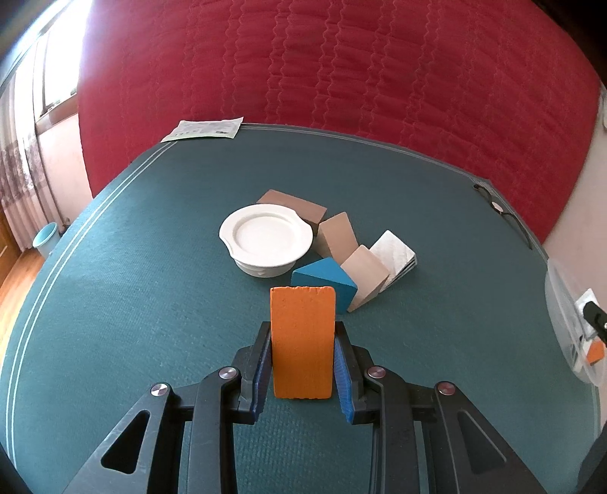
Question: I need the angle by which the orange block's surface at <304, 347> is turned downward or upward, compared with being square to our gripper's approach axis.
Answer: 11 degrees upward

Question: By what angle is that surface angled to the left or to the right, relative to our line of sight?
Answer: 2 degrees to the right

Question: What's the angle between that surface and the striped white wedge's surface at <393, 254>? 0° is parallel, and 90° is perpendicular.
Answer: 34 degrees

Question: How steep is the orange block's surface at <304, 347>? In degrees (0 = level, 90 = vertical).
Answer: 45 degrees

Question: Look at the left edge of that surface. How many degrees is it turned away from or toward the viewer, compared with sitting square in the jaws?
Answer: 1 degree toward the viewer

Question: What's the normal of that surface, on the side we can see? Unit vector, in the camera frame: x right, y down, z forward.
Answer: x=0.02, y=-0.02, z=-1.00

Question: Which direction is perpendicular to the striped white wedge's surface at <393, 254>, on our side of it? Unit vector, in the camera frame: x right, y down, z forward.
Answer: x=-0.49, y=-0.25, z=-0.84

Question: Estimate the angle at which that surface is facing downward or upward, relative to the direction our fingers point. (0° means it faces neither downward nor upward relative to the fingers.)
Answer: 27 degrees upward

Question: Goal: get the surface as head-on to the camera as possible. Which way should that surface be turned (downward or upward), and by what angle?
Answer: turn it 13 degrees downward

